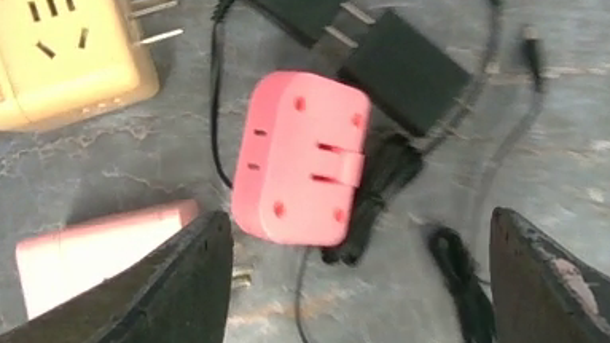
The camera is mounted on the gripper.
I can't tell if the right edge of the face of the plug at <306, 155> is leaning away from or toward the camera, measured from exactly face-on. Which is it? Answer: away
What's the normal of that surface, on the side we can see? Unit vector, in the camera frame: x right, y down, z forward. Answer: (0.68, 0.17, -0.72)
